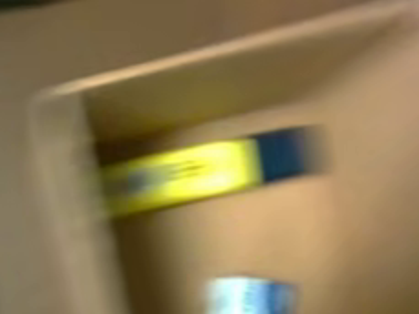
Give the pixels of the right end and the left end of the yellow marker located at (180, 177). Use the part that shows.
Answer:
(259, 156) and (107, 195)
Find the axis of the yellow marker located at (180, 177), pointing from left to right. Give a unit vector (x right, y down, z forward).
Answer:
[0.95, -0.22, 0.23]
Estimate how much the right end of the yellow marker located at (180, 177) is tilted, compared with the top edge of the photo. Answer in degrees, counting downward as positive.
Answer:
-14
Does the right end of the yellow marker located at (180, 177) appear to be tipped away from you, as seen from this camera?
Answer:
yes
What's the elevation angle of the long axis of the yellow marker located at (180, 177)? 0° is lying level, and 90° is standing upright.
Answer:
6 degrees
